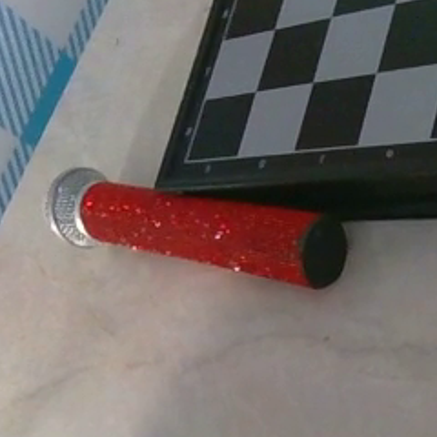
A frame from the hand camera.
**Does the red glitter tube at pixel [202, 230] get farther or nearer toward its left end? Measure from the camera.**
Farther.

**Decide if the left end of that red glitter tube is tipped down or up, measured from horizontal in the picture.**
Up.

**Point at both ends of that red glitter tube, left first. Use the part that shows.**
[46, 198] and [344, 261]

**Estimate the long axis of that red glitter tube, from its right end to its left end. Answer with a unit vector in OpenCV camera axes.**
x=-0.69, y=-0.12, z=0.71

